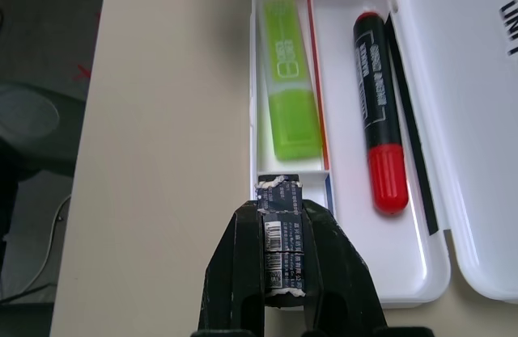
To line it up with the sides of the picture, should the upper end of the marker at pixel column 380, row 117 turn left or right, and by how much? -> turn it right by 7 degrees
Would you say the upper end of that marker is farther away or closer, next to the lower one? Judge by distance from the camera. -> farther away
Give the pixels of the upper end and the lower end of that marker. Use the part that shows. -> column 366, row 12 and column 392, row 214
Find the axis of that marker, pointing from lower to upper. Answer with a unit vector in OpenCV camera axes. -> (0.02, -0.92, 0.40)
